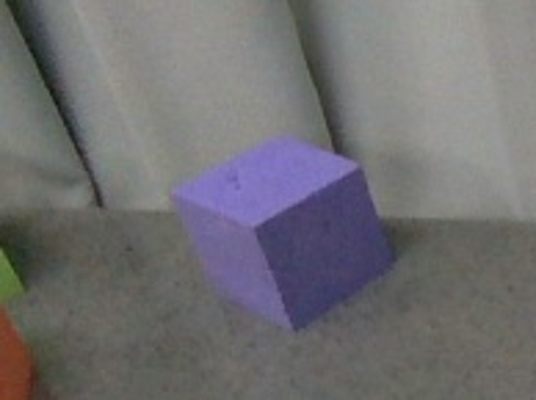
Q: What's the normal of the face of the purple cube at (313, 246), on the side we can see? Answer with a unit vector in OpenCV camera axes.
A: (0.58, 0.22, -0.79)
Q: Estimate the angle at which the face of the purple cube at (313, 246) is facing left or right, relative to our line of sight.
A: right by 38 degrees
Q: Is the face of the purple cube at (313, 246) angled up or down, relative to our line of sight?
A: down
